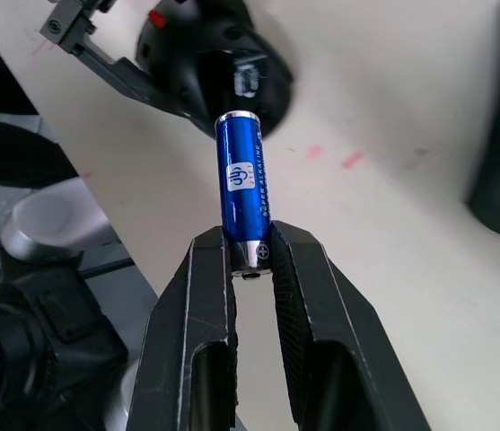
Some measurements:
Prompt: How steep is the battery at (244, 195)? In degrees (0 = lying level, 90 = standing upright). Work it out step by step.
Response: Ends: upper (236, 110); lower (251, 278)
Axis, lower to upper (right, down, forward): x=-0.08, y=-0.96, z=0.28
Up: x=-0.33, y=-0.02, z=-0.95
Result: 13°.

